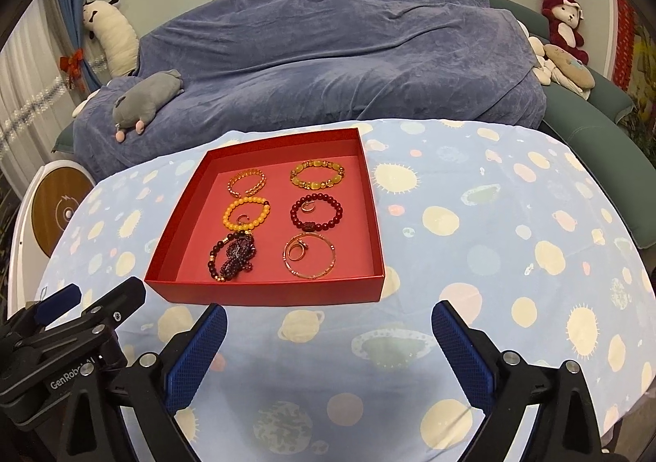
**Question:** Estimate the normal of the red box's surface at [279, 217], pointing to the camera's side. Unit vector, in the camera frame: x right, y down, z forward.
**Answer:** x=-0.11, y=-0.62, z=-0.77

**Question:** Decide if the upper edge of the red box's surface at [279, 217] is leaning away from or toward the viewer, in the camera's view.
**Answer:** away from the viewer

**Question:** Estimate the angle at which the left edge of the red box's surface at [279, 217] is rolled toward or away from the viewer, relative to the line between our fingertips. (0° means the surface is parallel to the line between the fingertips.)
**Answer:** away from the viewer by 6 degrees

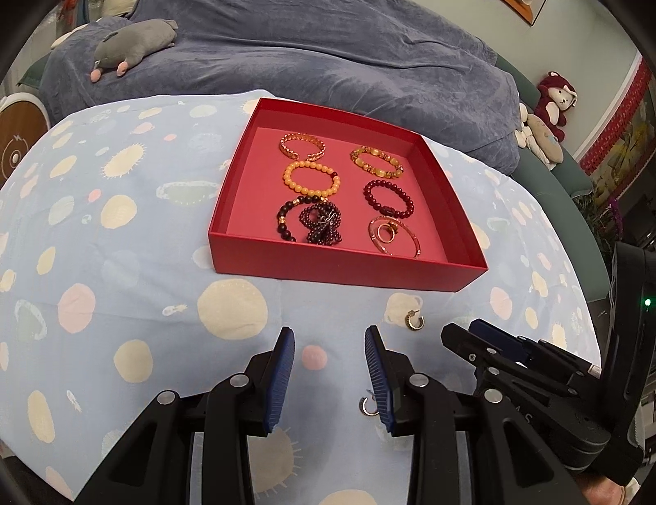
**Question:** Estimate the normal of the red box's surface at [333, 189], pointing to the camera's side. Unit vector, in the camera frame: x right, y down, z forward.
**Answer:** x=0.26, y=-0.54, z=-0.80

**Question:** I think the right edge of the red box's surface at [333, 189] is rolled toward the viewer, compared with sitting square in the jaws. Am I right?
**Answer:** no

